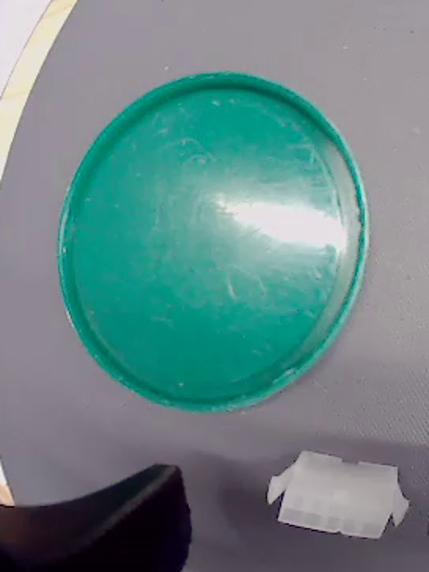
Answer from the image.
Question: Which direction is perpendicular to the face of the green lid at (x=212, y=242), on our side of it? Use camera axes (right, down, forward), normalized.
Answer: (-0.36, -0.05, -0.93)

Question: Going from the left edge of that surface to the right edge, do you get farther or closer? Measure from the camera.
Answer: Closer

